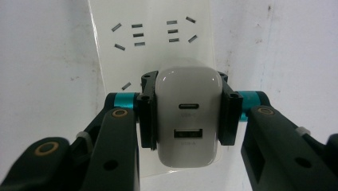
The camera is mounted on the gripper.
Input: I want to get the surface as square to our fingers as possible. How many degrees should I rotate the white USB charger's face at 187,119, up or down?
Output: turn it 2 degrees down
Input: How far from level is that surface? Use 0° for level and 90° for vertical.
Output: 12 degrees
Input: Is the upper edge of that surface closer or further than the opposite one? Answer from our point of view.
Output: closer
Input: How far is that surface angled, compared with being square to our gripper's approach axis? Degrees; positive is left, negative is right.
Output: 1
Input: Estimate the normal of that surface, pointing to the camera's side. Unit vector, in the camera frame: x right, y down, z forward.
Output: [-0.01, 0.28, -0.96]
